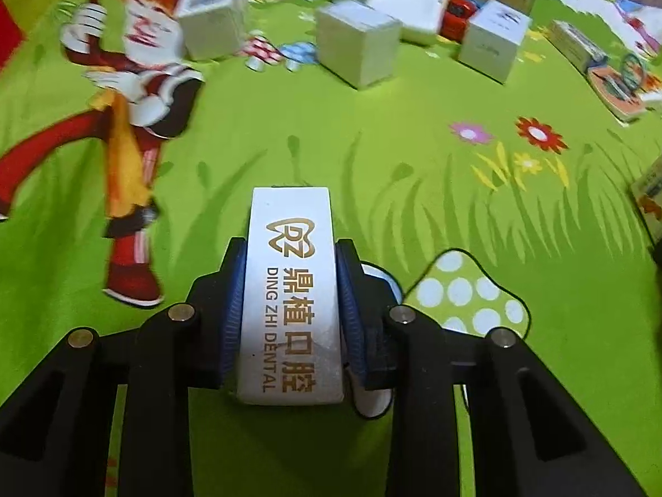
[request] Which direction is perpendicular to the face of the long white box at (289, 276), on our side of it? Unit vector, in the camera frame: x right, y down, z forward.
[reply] (0.06, -0.49, -0.87)
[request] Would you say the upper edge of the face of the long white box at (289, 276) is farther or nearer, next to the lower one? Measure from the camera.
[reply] farther
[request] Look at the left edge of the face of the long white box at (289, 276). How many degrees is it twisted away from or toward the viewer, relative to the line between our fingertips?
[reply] 3° away from the viewer
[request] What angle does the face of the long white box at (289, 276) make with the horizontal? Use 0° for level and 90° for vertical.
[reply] 2°
